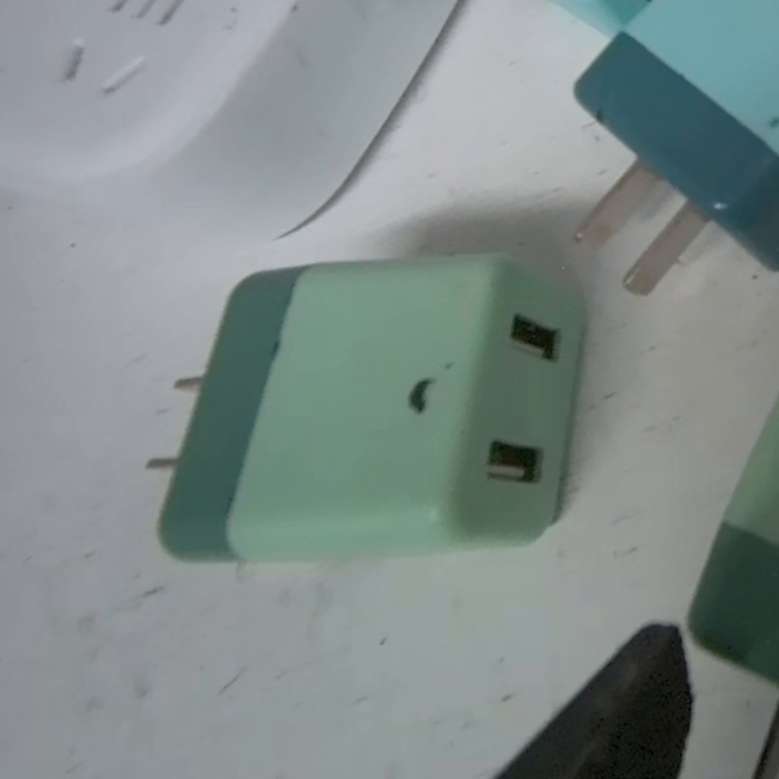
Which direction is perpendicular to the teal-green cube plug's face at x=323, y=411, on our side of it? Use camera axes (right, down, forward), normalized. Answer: (-0.64, -0.20, -0.74)
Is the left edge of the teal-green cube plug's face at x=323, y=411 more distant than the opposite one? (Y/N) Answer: Y
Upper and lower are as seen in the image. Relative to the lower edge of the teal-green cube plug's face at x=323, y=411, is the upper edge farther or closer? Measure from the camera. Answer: farther
